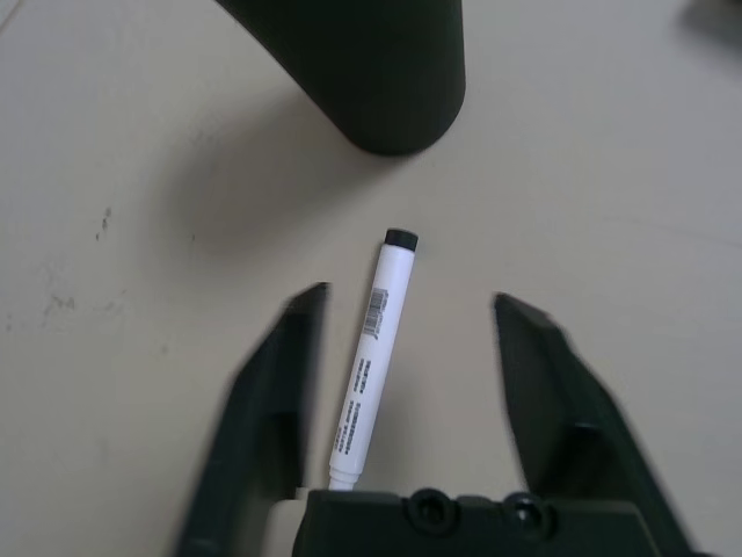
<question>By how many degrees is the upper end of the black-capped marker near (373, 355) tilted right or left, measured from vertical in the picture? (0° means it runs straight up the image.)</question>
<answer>right by 14°</answer>
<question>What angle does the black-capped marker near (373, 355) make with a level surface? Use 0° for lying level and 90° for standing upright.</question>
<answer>1°</answer>
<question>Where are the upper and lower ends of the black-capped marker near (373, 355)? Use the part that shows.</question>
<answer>(404, 231) and (339, 490)</answer>
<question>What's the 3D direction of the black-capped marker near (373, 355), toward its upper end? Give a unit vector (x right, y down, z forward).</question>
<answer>(0.24, -0.97, 0.09)</answer>
